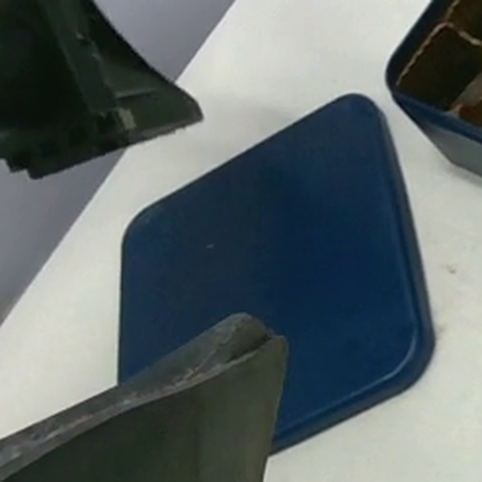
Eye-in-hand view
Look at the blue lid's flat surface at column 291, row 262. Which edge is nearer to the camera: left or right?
Right.
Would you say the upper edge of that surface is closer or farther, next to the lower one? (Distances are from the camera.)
Farther.
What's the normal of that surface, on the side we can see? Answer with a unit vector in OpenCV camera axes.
x=-0.65, y=-0.44, z=-0.62
